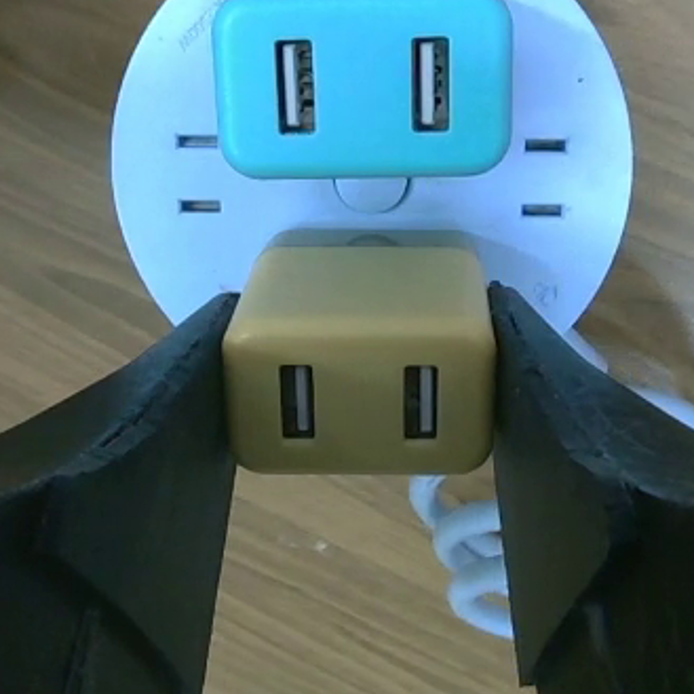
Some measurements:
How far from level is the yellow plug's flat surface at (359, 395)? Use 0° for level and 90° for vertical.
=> 11 degrees
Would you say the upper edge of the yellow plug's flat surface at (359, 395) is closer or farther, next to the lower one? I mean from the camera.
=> closer
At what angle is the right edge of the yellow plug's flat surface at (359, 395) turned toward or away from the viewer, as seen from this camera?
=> toward by 3 degrees
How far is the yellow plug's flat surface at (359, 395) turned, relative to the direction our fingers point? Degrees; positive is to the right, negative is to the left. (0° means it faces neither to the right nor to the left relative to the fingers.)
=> 0
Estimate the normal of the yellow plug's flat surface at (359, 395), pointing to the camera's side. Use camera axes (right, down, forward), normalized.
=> [-0.06, 0.46, -0.89]
